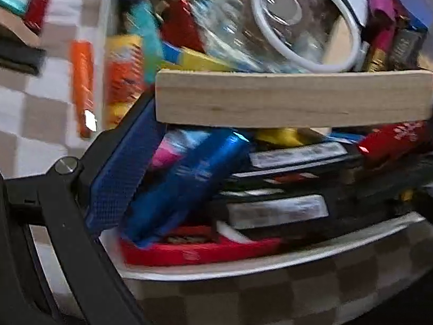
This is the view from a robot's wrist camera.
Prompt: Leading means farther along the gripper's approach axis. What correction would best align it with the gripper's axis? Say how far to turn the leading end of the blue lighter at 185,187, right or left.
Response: turn it 39 degrees left

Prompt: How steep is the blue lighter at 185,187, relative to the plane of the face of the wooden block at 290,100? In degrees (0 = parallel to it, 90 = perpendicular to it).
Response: 32 degrees

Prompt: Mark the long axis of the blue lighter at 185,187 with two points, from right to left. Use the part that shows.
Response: 241,132 and 128,238

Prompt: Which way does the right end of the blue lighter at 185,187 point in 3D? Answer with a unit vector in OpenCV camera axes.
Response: x=0.69, y=-0.70, z=0.19

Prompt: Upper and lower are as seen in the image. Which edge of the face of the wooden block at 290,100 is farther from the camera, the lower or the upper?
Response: lower

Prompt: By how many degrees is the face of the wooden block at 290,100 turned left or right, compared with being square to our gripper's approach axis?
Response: 4 degrees right

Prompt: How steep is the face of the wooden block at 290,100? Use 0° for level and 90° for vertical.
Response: 37 degrees

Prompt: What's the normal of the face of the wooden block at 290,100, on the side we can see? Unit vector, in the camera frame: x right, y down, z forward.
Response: x=-0.15, y=0.35, z=-0.92

